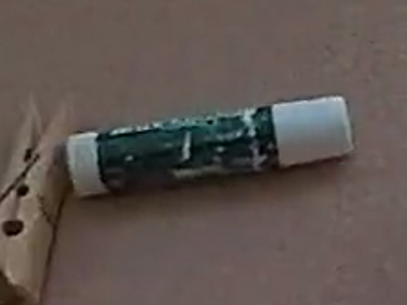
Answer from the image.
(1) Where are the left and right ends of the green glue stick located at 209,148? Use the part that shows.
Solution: 68,170 and 351,127
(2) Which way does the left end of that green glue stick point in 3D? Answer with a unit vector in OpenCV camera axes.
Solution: x=-0.99, y=0.15, z=0.02
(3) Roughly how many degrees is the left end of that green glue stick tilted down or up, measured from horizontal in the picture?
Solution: down by 8°
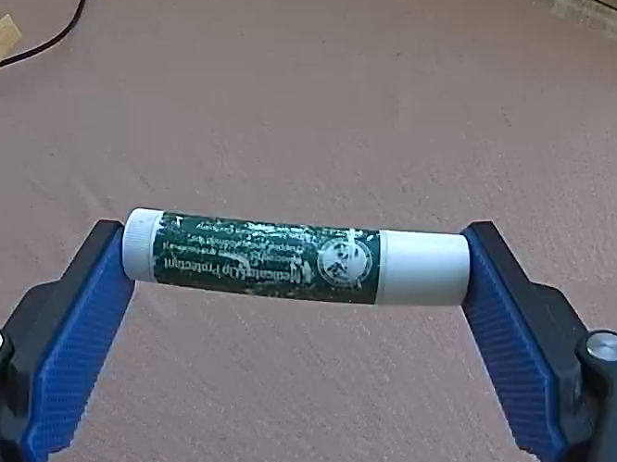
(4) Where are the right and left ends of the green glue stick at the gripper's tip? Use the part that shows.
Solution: 468,276 and 122,240
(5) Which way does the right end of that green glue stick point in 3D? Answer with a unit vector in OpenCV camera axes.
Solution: x=0.99, y=0.10, z=-0.02
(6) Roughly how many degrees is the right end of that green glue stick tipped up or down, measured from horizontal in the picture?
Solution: down by 6°
